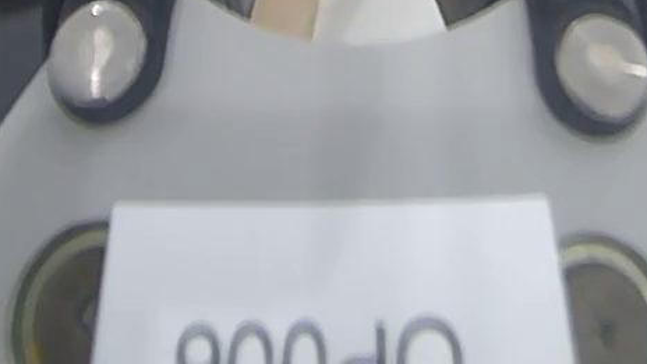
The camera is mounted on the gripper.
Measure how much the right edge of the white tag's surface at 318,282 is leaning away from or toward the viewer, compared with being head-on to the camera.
1° toward

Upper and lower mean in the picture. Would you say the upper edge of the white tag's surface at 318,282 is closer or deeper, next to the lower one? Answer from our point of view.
deeper

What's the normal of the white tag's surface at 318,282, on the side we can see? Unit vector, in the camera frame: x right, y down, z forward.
x=-0.02, y=-0.31, z=-0.95

